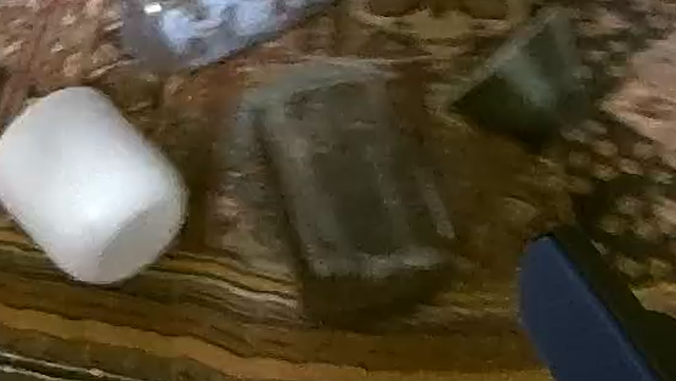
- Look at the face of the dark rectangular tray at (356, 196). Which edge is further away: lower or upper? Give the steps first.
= Normal (right, down, forward): [-0.01, -0.54, -0.84]
Result: Upper
